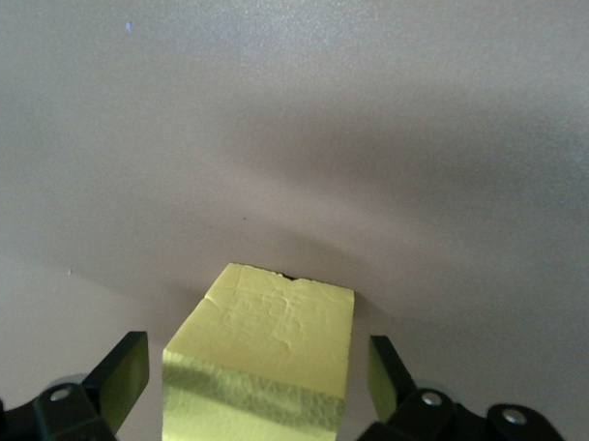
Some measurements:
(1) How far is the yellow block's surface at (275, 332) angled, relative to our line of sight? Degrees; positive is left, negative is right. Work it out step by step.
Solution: Normal (right, down, forward): (0.14, -0.91, -0.39)
Result: -10
